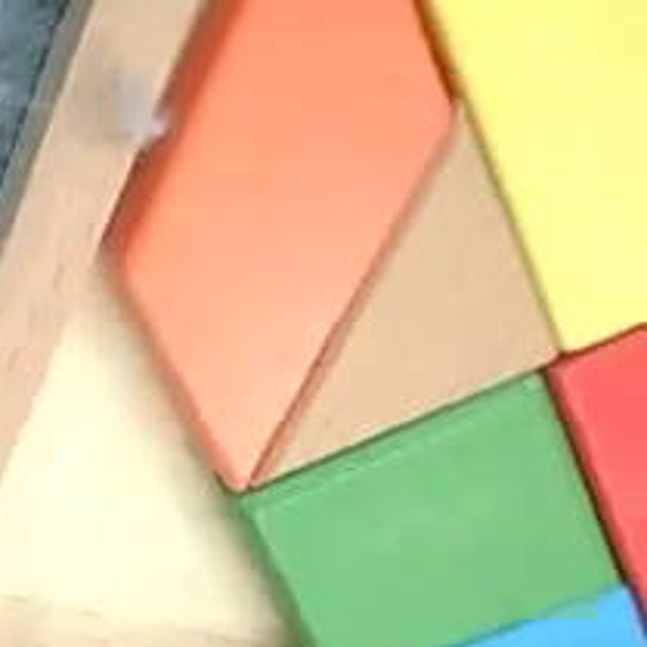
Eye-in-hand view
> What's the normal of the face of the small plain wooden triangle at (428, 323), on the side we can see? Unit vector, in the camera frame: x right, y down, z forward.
x=0.33, y=0.46, z=-0.82
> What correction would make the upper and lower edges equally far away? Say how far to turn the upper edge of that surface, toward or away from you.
turn it 30 degrees away from me
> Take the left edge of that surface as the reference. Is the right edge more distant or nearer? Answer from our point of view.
more distant
